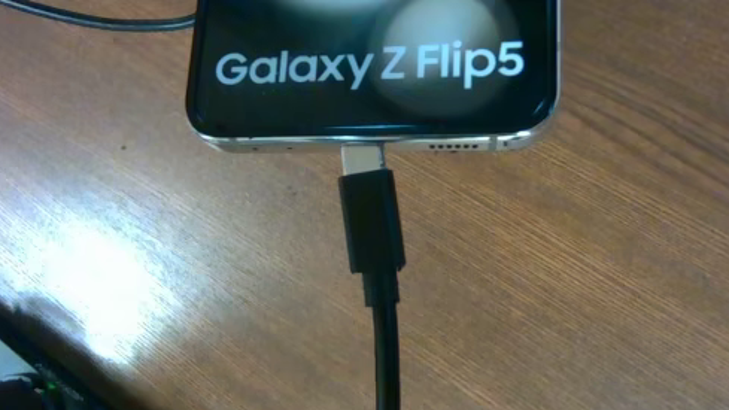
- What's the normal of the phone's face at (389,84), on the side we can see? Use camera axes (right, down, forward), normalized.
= [-0.21, -0.19, -0.96]
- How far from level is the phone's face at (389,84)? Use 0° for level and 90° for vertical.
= 4°
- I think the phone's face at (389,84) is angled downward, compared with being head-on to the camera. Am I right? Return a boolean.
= false
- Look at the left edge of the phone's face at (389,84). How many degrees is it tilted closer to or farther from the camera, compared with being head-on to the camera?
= 10° farther from the camera
